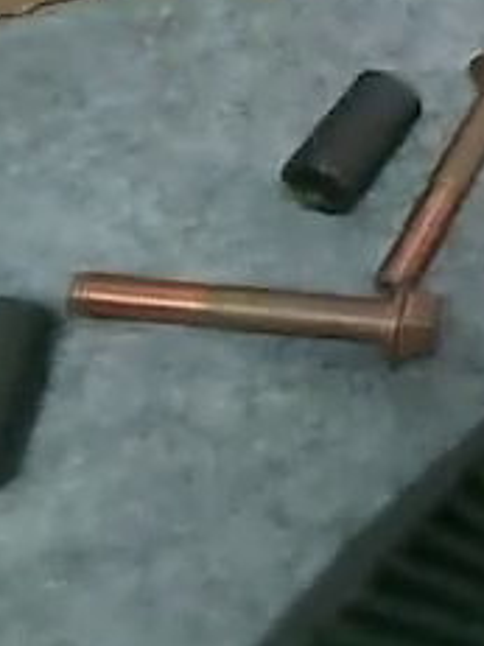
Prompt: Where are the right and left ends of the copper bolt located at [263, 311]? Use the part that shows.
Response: [438, 327] and [70, 293]

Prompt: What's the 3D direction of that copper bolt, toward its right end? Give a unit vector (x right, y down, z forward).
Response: (0.97, 0.13, -0.22)

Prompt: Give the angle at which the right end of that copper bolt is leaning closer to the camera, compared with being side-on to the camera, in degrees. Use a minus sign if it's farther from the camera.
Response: 12

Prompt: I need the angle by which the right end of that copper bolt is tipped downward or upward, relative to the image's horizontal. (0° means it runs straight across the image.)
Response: Down by 5°.

